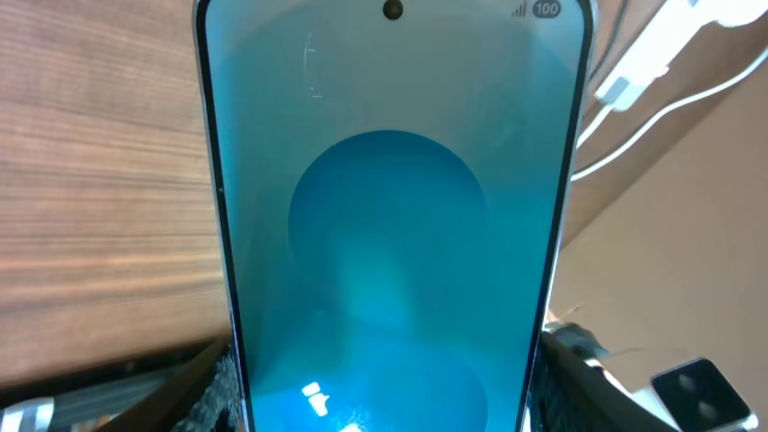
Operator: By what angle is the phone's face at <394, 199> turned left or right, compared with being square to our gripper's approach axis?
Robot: right by 1°
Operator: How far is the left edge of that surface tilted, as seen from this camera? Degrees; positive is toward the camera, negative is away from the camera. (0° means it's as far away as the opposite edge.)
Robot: 2
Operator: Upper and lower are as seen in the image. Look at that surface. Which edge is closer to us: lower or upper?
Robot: the upper edge
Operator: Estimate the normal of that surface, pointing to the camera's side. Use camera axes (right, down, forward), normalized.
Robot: [0.01, 0.30, -0.95]
